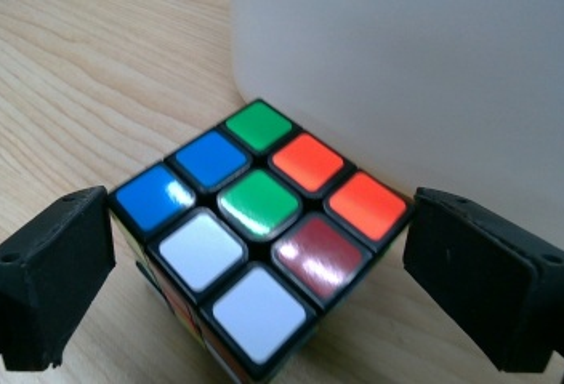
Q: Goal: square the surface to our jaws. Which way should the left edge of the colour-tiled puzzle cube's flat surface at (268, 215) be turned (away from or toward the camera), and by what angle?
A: turn it toward the camera by 1°
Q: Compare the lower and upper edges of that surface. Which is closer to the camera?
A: lower
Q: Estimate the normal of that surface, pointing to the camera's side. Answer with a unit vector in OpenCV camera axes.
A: [0.11, -0.53, -0.84]
